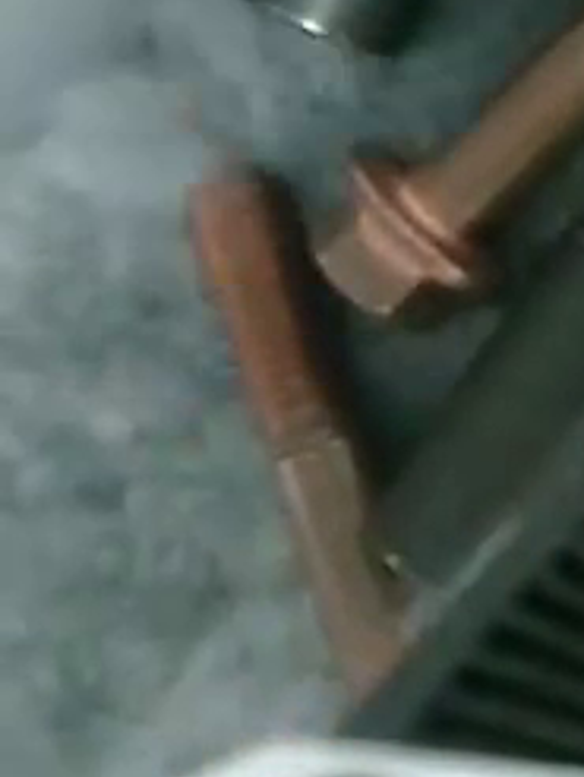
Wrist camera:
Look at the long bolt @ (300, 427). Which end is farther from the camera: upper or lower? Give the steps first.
Ends: upper (224, 175); lower (378, 684)
Axis, lower to upper (right, down, forward): (-0.30, -0.94, 0.17)
Result: upper
